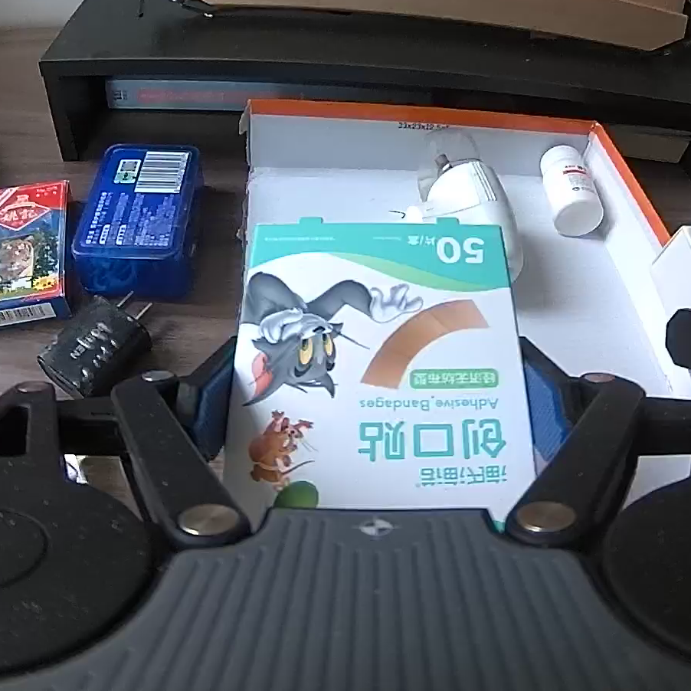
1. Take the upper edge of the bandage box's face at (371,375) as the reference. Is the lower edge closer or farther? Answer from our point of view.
Closer
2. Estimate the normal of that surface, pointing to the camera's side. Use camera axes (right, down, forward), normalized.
x=-0.04, y=-0.46, z=-0.89
